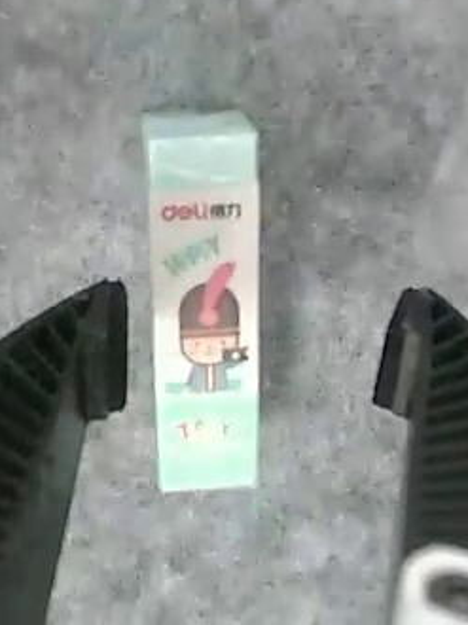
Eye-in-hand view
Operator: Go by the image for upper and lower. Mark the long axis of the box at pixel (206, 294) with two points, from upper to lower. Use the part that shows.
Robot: (203, 112) and (210, 489)
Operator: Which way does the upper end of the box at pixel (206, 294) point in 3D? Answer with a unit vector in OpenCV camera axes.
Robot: x=0.00, y=-0.90, z=-0.44
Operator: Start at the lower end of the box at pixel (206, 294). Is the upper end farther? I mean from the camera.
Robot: nope
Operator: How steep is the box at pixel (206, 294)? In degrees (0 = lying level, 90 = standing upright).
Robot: 1°
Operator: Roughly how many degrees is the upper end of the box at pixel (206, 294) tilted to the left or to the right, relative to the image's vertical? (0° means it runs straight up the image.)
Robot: to the left by 1°
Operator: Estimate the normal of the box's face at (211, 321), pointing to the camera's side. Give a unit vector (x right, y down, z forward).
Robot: x=0.08, y=0.44, z=-0.89
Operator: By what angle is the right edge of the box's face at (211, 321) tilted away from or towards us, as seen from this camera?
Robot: away from us by 4°
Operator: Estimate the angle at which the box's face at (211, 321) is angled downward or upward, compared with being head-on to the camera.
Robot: downward by 27°
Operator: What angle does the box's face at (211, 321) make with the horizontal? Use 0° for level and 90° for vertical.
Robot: 3°
